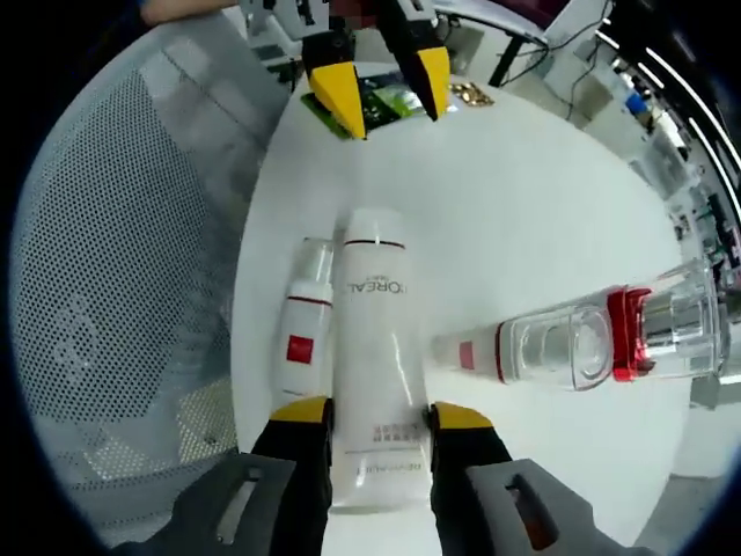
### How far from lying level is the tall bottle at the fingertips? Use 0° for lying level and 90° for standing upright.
16 degrees

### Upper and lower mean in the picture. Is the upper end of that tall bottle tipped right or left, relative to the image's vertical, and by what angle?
Left by 1 degree

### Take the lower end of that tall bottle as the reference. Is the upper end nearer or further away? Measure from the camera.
Further away

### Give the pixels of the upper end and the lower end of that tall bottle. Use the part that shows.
(x=377, y=208) and (x=382, y=511)

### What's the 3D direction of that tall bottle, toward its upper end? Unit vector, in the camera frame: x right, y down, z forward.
x=0.01, y=-0.85, z=0.53

